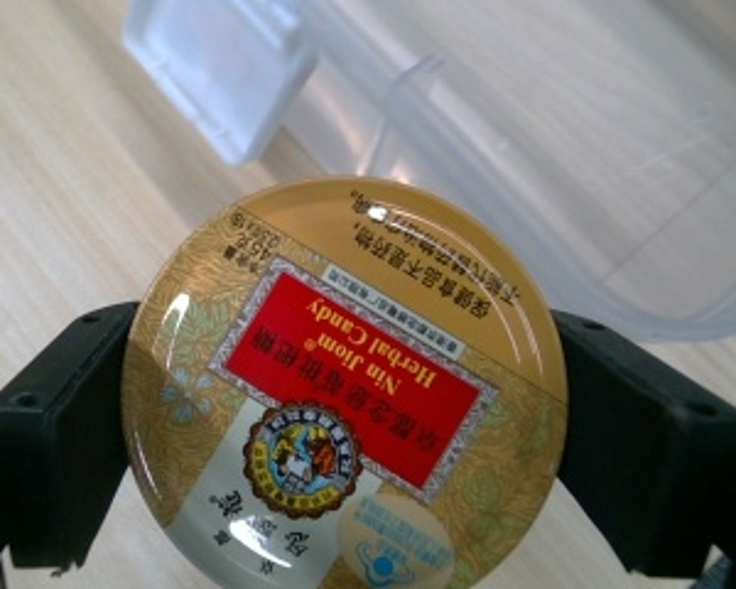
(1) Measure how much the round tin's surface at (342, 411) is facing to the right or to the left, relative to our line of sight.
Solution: 4 degrees right
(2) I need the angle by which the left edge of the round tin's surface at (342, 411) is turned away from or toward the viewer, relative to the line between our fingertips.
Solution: 3 degrees away
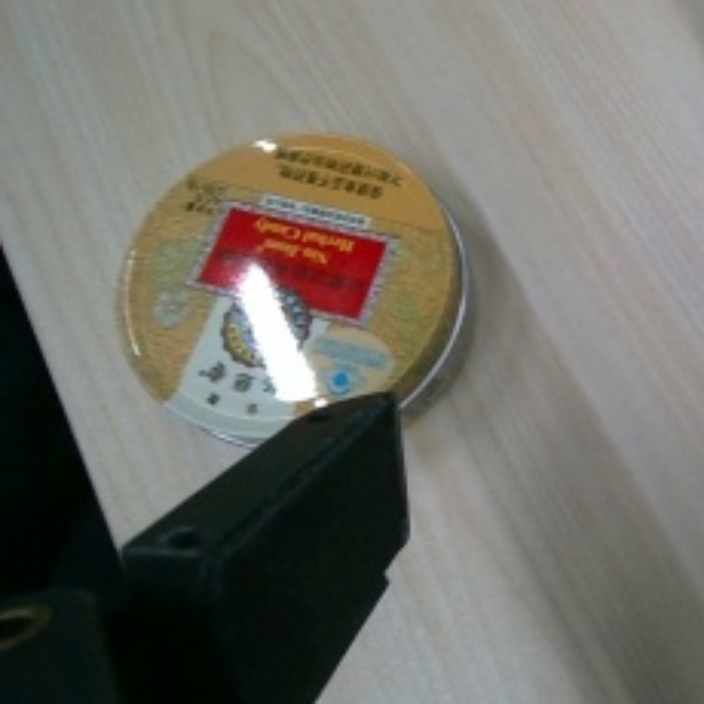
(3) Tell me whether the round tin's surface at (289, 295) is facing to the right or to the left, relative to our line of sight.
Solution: Left
